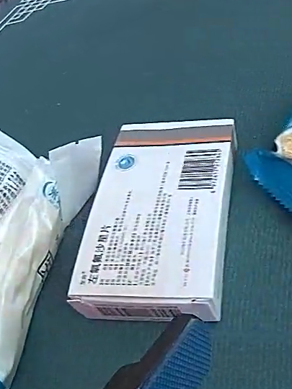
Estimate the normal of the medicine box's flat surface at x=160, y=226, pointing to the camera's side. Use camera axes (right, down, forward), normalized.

x=-0.28, y=-0.65, z=-0.70

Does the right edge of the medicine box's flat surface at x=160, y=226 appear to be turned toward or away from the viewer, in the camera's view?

toward the viewer

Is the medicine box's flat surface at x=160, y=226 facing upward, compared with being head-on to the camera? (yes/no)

yes

